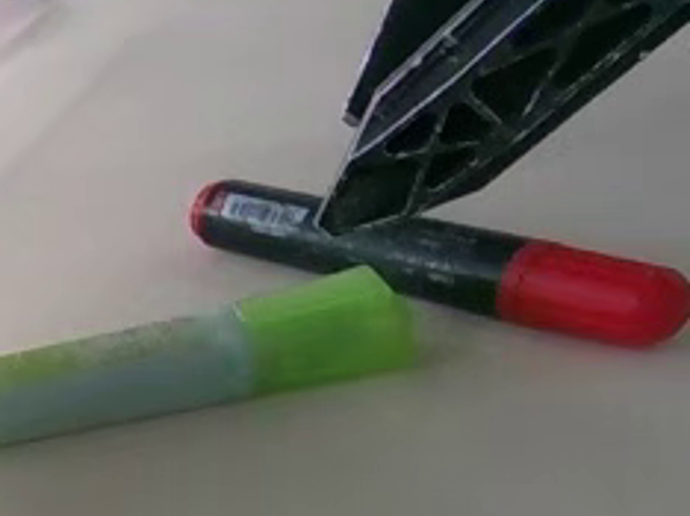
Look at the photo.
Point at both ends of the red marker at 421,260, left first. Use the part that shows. 192,208 and 689,318
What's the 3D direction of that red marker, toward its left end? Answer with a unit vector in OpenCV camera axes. (-0.77, -0.24, 0.59)
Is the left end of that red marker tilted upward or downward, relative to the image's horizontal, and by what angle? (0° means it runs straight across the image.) 12° up
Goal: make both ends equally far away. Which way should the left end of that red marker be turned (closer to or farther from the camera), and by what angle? Turn it 35° closer to the camera
